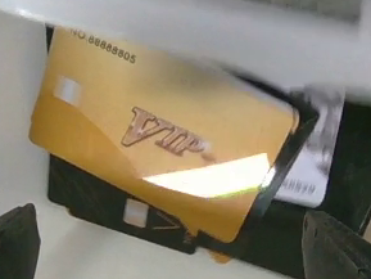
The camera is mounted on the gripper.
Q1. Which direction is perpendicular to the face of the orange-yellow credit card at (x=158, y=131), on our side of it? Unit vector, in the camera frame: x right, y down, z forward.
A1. (-0.17, 0.45, -0.88)

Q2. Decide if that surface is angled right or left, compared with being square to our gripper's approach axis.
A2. Left

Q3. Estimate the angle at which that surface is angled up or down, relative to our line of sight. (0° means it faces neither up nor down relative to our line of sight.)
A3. Down by 27°

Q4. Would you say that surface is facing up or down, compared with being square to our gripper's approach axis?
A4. Up

